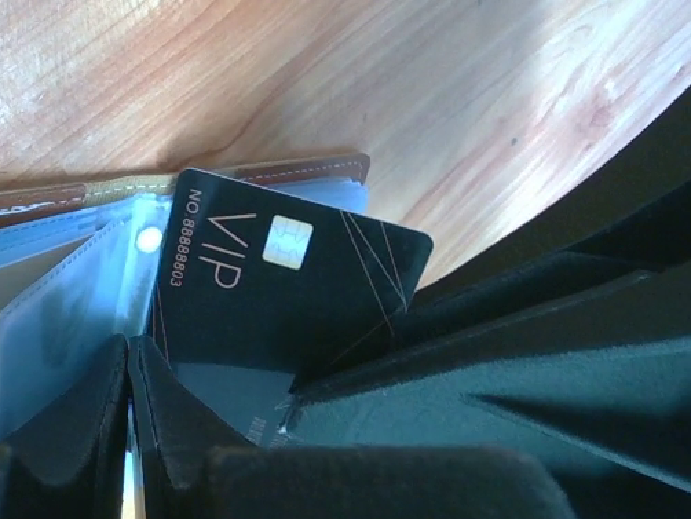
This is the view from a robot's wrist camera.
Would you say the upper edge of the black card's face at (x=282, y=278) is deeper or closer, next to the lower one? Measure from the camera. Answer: Closer.
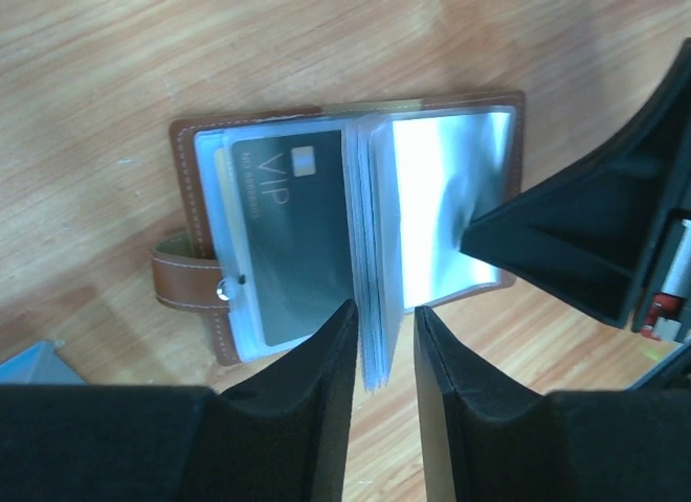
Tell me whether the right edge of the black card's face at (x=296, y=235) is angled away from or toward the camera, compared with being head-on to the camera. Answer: Away.
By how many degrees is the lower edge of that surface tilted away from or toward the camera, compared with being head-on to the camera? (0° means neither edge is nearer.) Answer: Away by 16°.
